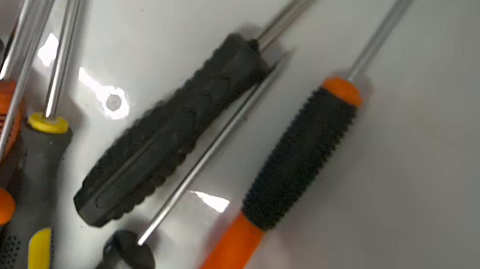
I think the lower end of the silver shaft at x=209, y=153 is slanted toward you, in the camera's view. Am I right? No.
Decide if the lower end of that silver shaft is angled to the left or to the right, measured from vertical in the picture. Left.
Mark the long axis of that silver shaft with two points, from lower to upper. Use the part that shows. x=137, y=243 and x=283, y=60
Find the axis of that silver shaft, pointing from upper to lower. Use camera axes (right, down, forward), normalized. x=-0.63, y=0.76, z=0.15
